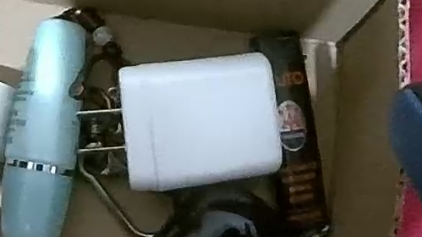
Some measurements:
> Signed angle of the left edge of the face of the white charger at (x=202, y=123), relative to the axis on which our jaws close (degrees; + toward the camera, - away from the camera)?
3
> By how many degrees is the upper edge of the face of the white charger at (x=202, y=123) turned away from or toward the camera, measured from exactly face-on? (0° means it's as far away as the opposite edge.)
toward by 1°
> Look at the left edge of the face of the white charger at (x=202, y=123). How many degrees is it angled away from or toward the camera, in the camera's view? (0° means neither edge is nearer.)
toward by 6°
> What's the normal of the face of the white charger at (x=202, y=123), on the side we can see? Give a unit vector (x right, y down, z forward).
(0.11, 0.01, -0.99)
